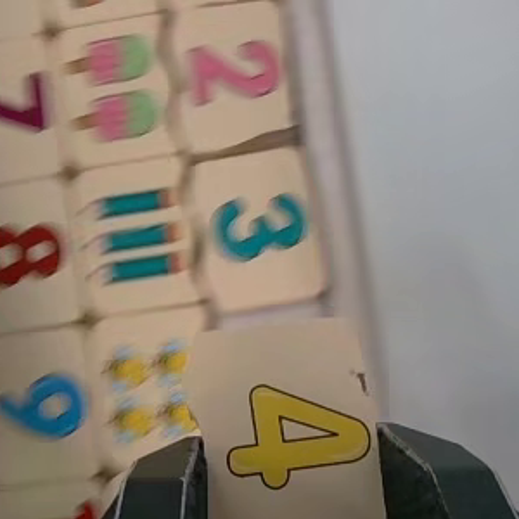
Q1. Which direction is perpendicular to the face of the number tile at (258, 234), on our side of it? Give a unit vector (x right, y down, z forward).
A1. (0.00, -0.27, -0.96)

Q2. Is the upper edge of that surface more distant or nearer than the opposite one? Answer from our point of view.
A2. More distant

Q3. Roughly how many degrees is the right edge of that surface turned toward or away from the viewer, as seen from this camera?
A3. 0 deg

